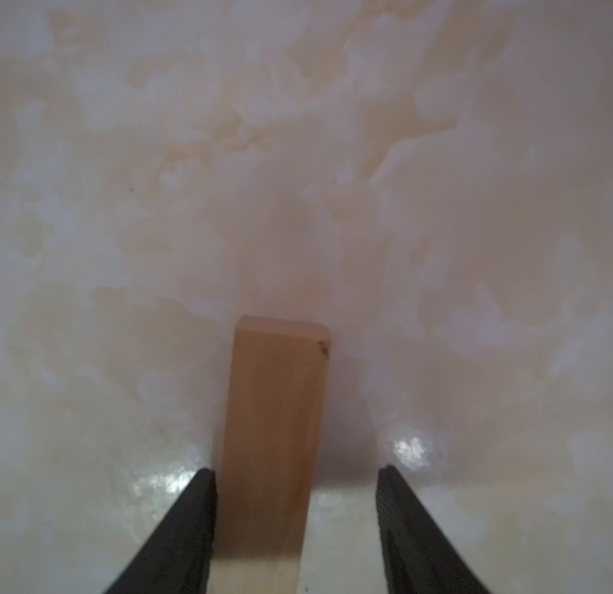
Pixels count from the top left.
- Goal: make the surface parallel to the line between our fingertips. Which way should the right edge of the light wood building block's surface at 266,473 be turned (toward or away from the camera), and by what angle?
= 0 deg
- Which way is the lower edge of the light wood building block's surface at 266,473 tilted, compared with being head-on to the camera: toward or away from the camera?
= Away from the camera
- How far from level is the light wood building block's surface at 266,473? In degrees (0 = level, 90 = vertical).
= 2 deg
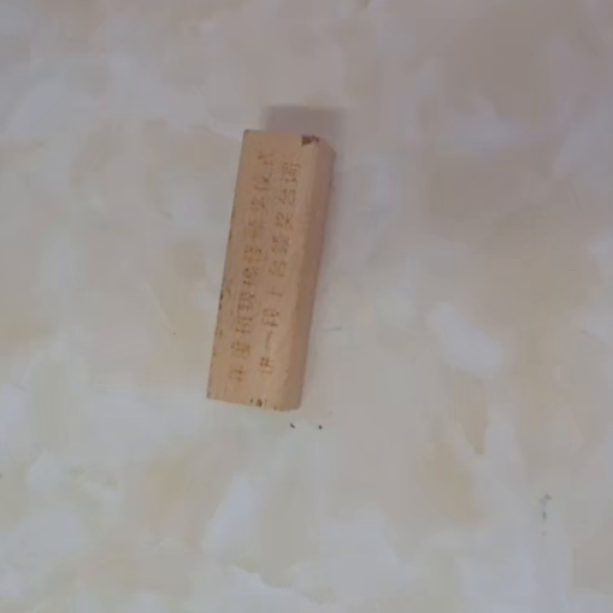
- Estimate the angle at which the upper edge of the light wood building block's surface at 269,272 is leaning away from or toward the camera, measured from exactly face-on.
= 7 deg away from the camera
